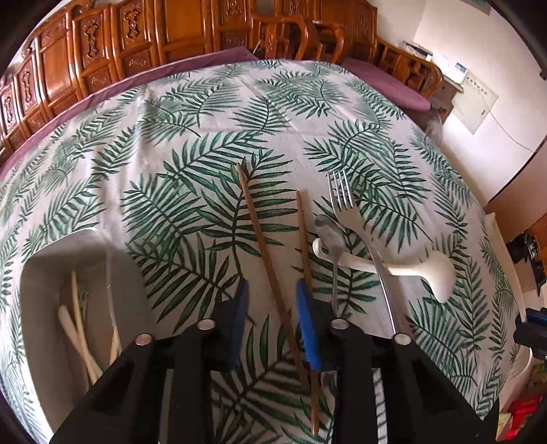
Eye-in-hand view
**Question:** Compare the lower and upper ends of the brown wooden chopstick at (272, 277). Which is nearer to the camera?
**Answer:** The lower end

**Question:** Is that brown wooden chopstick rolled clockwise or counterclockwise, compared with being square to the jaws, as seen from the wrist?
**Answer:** Counterclockwise

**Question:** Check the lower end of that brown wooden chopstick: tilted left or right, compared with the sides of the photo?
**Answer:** Right

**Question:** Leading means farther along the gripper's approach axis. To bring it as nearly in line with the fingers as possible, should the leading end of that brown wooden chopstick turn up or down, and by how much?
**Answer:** Turn it 50° down

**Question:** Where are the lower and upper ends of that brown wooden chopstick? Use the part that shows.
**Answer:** (308, 389) and (238, 163)

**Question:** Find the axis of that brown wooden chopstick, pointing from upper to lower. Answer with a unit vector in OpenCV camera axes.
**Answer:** x=0.29, y=0.85, z=-0.44

